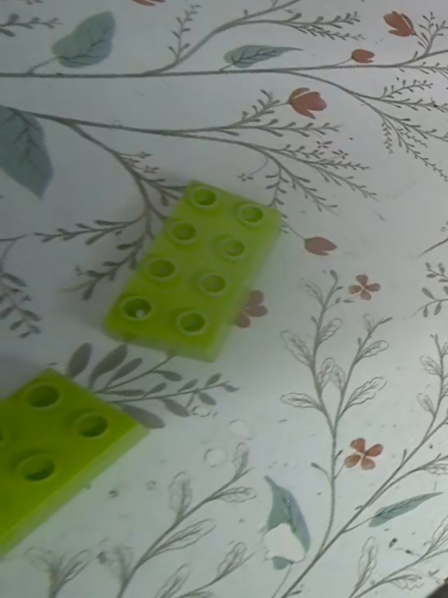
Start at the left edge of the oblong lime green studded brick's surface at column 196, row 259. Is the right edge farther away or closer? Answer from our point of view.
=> closer
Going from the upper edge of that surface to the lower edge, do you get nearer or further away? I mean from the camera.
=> nearer
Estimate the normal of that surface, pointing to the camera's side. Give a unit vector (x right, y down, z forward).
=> x=-0.17, y=-0.33, z=-0.93
